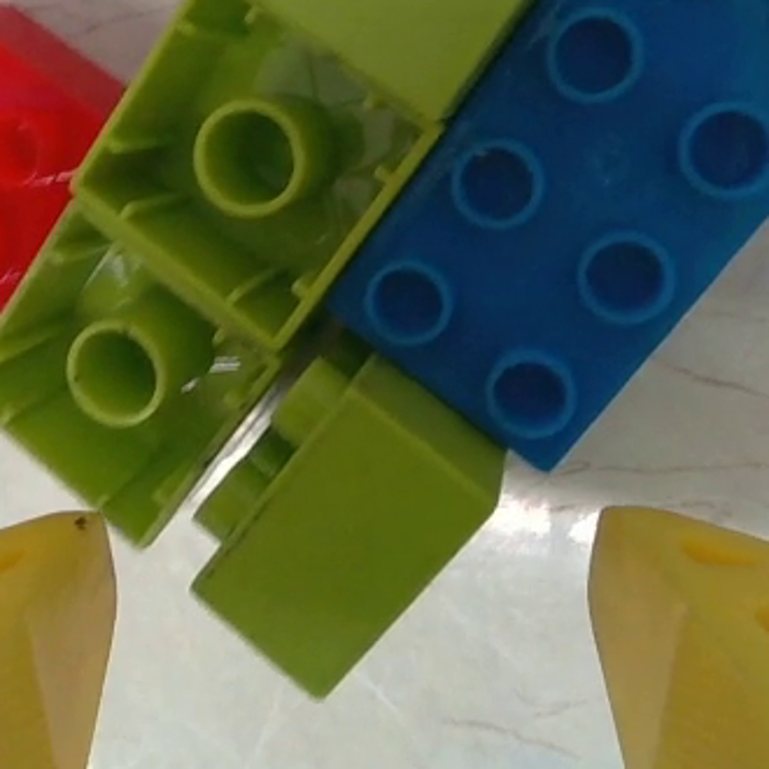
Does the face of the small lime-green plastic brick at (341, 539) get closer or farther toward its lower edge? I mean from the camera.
Farther.
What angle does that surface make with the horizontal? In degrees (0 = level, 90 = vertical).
1 deg.
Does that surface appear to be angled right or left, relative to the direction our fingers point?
Left.
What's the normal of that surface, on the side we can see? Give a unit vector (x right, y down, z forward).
(-0.18, 0.32, -0.93)
